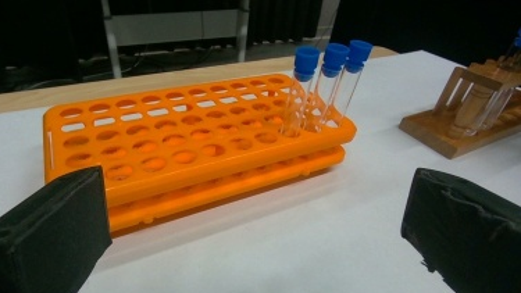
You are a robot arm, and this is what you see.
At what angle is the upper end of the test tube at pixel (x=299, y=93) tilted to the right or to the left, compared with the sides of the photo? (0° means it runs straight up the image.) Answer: 12° right.
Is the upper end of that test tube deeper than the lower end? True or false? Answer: False.
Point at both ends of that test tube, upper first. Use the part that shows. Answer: (x=309, y=46) and (x=289, y=136)
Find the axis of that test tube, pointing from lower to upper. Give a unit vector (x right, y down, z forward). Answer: [0.09, -0.73, -0.68]
